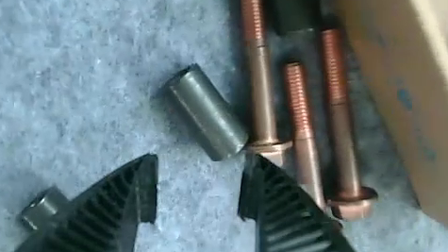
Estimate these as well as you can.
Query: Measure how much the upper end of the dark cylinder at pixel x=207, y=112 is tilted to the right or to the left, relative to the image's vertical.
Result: 34° to the left
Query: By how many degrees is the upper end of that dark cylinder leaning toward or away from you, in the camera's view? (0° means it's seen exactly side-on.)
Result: 11° toward me
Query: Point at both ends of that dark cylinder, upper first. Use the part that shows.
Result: x=179, y=72 and x=235, y=154
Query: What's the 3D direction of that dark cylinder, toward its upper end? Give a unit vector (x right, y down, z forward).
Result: (-0.54, -0.80, -0.24)
